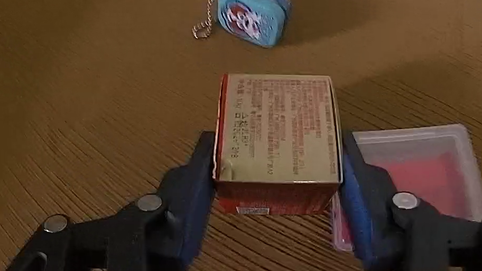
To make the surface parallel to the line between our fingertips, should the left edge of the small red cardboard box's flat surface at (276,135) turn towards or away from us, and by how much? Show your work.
Normal (right, down, forward): [-0.07, -0.40, -0.91]
Line between the fingertips: [0.99, 0.02, -0.11]
Result: turn it away from us by 1 degree
